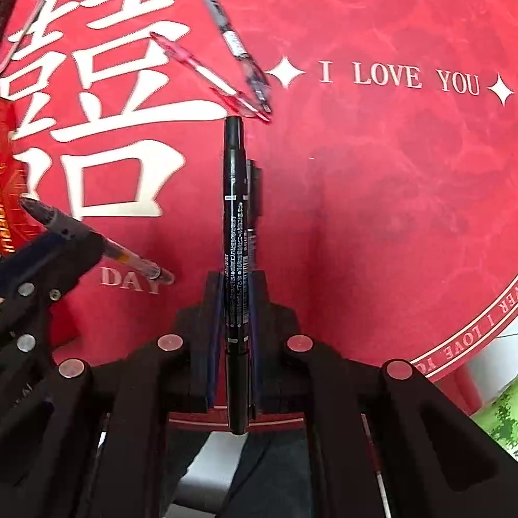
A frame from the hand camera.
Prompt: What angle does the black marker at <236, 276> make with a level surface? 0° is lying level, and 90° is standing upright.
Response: 0 degrees.

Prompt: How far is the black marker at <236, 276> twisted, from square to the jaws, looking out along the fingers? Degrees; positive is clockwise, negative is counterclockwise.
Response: -1

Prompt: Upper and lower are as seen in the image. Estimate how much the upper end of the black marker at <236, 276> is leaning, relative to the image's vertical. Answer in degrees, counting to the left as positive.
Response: 1

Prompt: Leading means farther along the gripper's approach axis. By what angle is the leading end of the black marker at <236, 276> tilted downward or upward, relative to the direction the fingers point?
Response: Up by 74 degrees.

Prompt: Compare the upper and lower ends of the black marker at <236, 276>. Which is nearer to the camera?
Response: Upper.

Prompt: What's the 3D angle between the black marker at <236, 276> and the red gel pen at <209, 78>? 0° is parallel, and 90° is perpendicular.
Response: 45 degrees.

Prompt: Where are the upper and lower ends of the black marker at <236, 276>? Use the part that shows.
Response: <234, 115> and <238, 434>

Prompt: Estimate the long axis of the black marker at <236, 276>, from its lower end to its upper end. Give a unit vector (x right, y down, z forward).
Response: (-0.01, -0.99, -0.17)

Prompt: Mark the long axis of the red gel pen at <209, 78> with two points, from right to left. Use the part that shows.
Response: <265, 127> and <150, 31>

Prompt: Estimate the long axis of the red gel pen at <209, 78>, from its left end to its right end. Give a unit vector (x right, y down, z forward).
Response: (0.70, 0.71, 0.01)

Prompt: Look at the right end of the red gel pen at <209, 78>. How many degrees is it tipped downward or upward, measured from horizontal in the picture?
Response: Down by 40 degrees.

